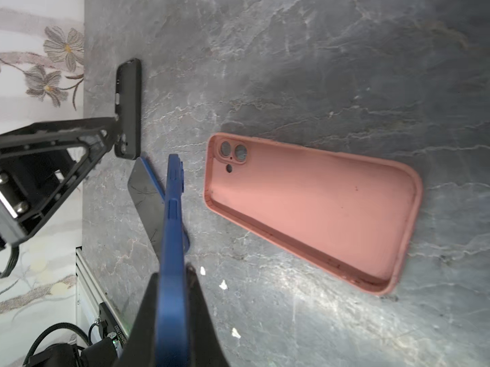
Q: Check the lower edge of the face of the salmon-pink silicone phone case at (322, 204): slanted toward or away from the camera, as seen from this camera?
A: away from the camera
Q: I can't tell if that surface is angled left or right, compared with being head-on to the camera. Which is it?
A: left
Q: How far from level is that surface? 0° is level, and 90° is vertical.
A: 0 deg
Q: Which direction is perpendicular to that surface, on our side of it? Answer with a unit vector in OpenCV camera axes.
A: (-0.58, 0.10, -0.81)
